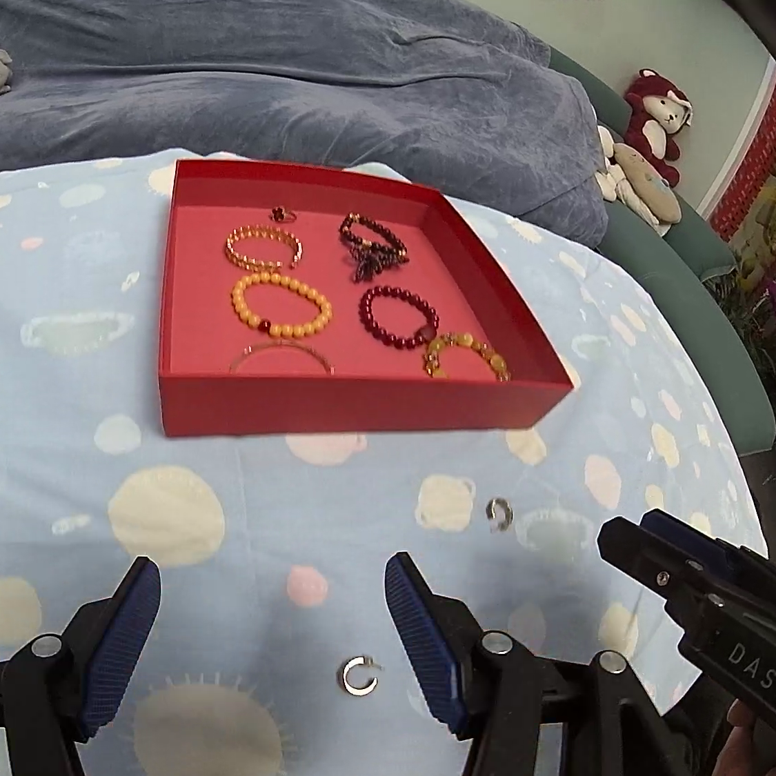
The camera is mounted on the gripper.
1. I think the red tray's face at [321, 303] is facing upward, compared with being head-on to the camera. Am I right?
Yes
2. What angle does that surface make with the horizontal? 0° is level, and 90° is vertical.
0°
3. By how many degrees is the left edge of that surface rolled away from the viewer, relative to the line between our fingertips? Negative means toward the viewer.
-7
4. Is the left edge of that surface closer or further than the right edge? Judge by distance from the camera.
Closer
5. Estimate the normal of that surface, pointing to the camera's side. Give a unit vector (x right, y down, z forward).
[0.36, -0.60, -0.71]
